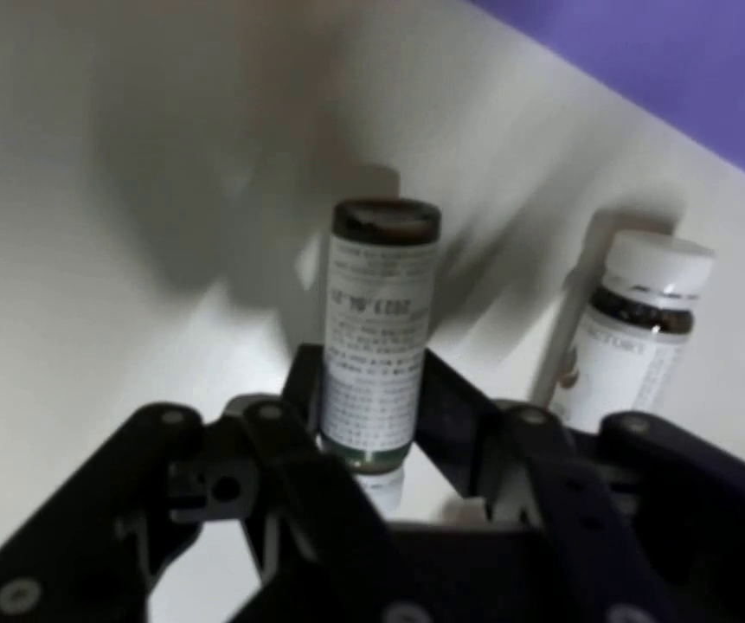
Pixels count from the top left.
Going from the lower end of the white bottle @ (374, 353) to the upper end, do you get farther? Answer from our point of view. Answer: No
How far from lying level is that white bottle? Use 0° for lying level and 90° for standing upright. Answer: 4°
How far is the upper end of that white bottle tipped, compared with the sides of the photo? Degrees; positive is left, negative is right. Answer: -2
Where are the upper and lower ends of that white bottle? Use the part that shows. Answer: (379, 197) and (369, 513)
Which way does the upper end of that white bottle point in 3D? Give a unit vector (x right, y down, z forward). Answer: (0.03, -0.95, -0.32)
